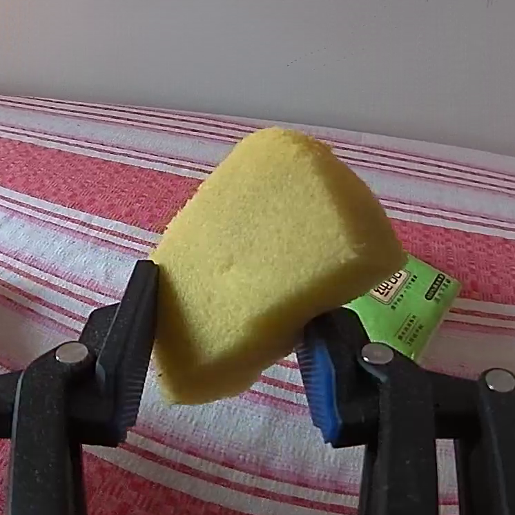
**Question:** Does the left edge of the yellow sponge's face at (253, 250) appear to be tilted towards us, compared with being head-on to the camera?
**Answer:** nope

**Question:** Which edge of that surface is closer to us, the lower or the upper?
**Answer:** the lower edge

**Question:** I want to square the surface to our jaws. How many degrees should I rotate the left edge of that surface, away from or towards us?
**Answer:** turn it 40 degrees towards us

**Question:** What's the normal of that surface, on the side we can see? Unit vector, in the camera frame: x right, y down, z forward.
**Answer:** (-0.57, -0.24, -0.78)

